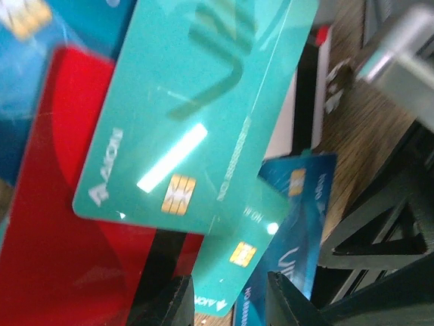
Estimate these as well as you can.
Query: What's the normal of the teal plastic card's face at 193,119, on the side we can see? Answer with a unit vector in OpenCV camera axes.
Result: [0.55, 0.23, -0.81]
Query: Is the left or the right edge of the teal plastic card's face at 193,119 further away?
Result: right
